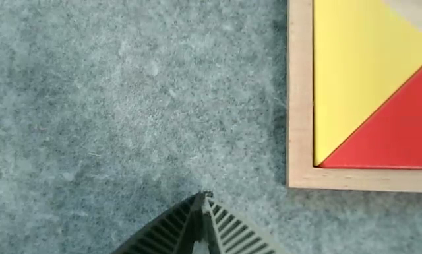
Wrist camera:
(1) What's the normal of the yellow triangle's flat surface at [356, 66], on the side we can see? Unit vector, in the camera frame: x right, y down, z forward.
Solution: (-0.16, -0.20, -0.97)
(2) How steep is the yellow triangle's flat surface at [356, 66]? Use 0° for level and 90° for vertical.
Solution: 2 degrees.
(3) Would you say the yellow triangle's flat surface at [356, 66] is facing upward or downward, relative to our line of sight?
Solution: Upward.
